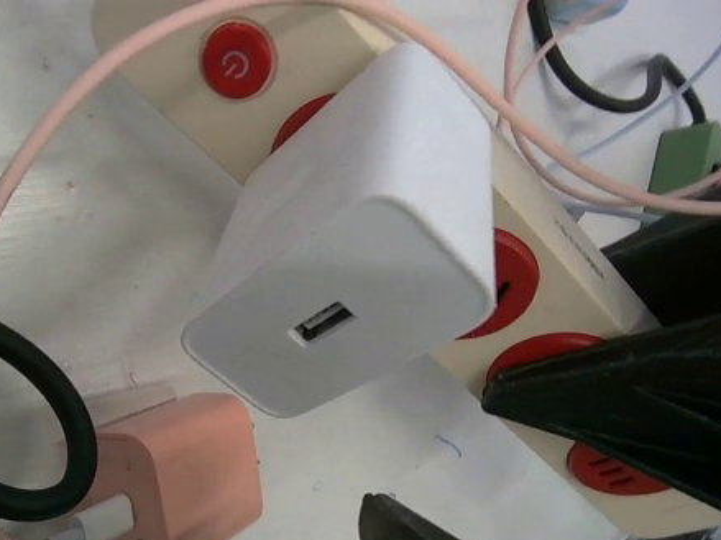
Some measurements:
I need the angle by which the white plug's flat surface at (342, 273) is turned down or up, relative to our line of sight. Down by 36°
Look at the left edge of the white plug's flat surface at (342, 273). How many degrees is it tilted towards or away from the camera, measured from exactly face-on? Away by 8°
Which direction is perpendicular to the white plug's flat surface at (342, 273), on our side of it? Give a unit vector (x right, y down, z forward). x=-0.09, y=0.58, z=-0.81
